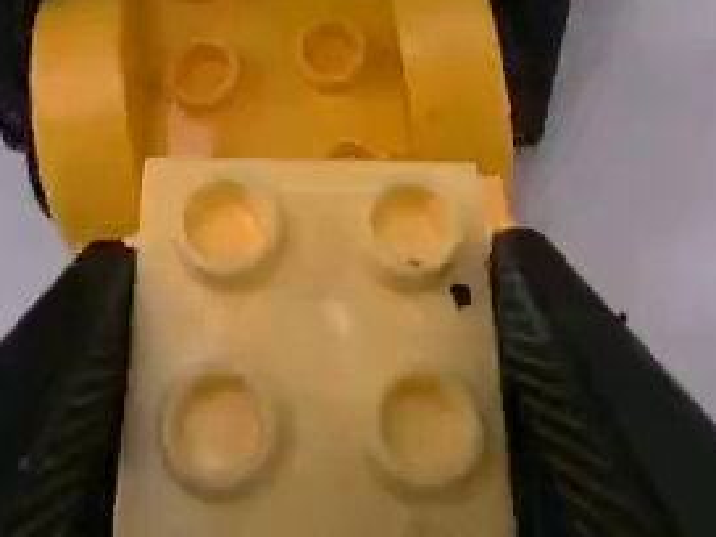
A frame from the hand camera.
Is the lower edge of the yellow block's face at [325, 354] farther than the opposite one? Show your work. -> Normal (right, down, forward): (0.07, -0.25, -0.97)
Result: no
